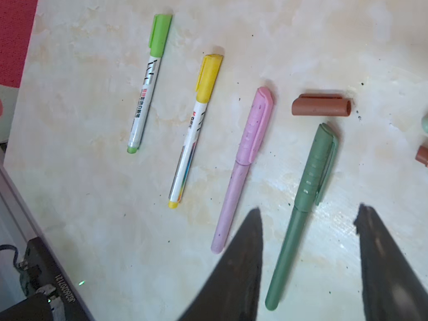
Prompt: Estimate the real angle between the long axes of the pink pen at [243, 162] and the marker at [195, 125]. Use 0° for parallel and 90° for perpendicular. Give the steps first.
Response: Ends: upper [268, 88]; lower [214, 253]
Axis, lower to upper (right, down, forward): [0.23, -0.82, -0.53]
Other ends: upper [214, 53]; lower [172, 208]
Other axis, lower to upper: [0.21, -0.84, -0.49]
Result: 3 degrees

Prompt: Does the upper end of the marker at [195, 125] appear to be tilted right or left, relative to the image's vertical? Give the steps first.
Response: Ends: upper [214, 53]; lower [172, 208]
Result: Right

